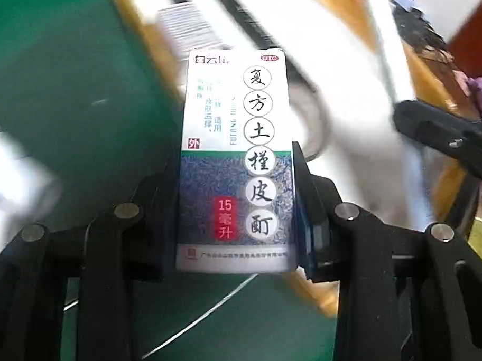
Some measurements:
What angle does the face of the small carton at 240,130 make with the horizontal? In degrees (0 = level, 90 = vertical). 21 deg
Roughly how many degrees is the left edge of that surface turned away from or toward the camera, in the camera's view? away by 2 deg
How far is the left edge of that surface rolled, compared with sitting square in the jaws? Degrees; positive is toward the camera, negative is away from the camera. -3
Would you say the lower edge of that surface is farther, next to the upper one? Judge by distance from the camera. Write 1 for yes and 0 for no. 0
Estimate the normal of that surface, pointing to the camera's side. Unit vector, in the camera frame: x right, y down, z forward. x=-0.03, y=-0.18, z=-0.98
